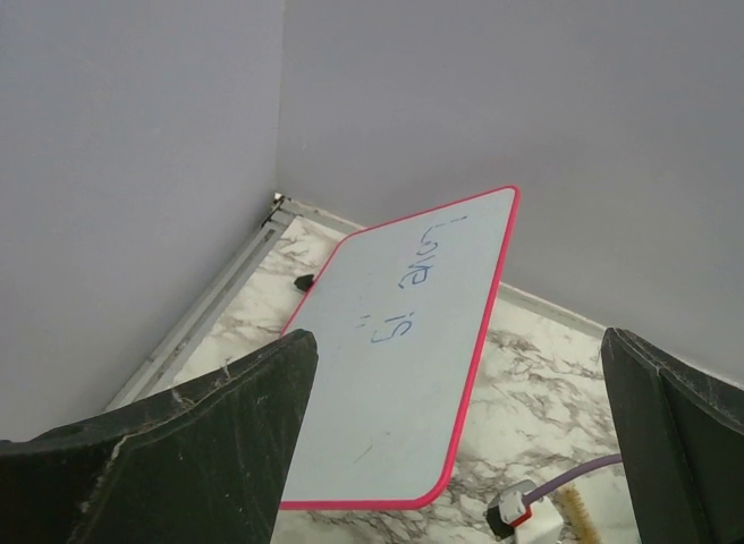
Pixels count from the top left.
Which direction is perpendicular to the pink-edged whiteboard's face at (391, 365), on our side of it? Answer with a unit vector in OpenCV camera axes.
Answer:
[-0.54, -0.73, -0.43]
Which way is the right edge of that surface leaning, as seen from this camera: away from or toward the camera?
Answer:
toward
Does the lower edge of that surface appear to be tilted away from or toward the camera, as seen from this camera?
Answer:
toward
